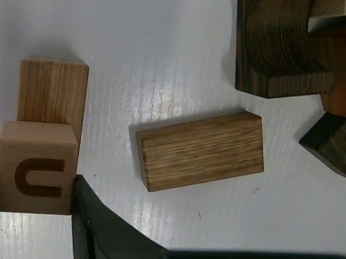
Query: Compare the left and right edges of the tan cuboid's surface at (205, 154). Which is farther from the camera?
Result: right
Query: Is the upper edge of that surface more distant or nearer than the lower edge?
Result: nearer
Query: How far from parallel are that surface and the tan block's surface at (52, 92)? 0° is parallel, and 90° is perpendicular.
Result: 1°
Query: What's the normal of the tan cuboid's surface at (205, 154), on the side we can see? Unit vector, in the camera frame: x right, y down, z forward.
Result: [0.29, 0.23, -0.93]
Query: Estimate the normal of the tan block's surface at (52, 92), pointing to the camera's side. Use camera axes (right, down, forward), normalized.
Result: [0.29, 0.21, -0.93]
